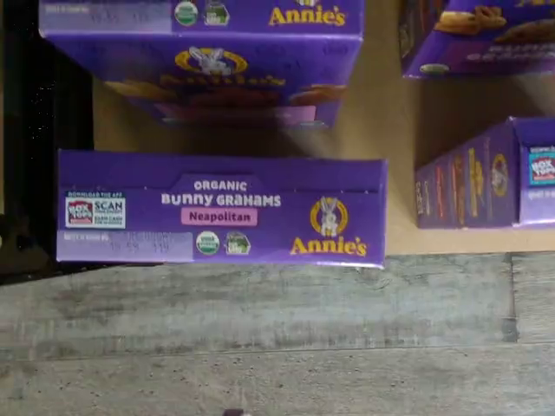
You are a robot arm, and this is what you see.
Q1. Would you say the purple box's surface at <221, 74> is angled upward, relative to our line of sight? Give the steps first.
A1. Normal (right, down, forward): (-0.02, 1.00, -0.06)
Result: No

